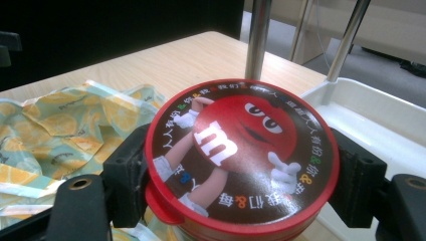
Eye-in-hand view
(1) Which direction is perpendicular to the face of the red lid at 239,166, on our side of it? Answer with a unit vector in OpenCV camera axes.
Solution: x=0.04, y=-0.66, z=-0.75
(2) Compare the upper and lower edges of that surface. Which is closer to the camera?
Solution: The lower edge
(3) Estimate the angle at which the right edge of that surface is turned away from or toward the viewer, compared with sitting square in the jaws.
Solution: 2° away from the viewer
